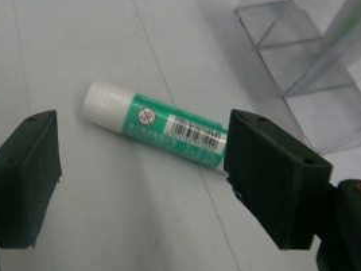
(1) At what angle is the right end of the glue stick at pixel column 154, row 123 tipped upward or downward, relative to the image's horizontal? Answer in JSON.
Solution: {"direction": "down", "degrees": 20}
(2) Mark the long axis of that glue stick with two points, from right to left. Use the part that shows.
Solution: column 225, row 150 and column 86, row 98
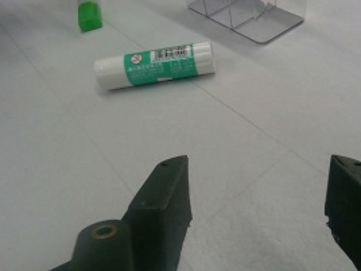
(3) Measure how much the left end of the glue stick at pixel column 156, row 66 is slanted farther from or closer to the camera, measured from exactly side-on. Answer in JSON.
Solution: {"direction": "farther", "degrees": 14}
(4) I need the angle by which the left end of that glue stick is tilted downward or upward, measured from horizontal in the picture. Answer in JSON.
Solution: {"direction": "down", "degrees": 9}
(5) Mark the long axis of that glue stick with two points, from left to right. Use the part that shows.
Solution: column 95, row 75 and column 213, row 57
